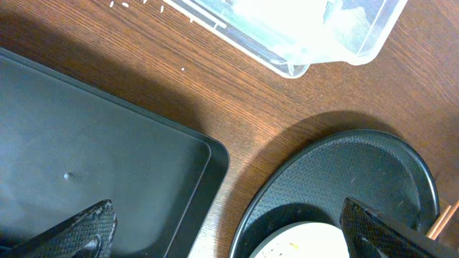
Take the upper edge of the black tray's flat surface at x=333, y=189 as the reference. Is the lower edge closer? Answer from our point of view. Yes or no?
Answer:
no
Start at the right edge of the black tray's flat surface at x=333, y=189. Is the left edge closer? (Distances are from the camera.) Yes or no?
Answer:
yes
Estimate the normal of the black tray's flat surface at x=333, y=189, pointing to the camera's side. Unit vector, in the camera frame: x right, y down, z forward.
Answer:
(0.29, 0.13, -0.95)
